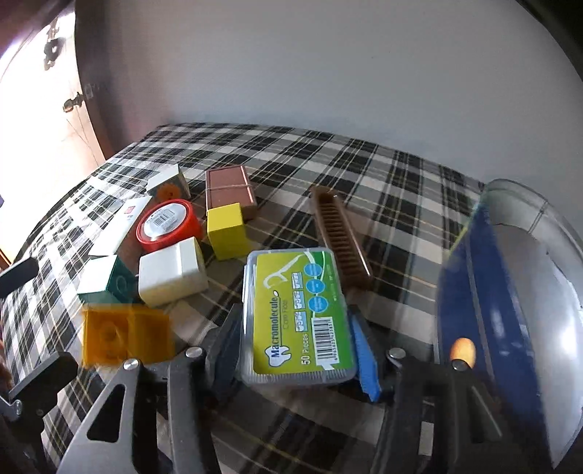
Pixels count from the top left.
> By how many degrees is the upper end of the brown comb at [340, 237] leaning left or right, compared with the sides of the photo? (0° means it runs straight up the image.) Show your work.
Ends: upper [317, 184]; lower [361, 292]
Result: Left by 22 deg
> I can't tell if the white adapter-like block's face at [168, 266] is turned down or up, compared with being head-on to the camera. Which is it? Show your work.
Normal (right, down, forward): [-0.05, -0.67, -0.74]
Result: Up
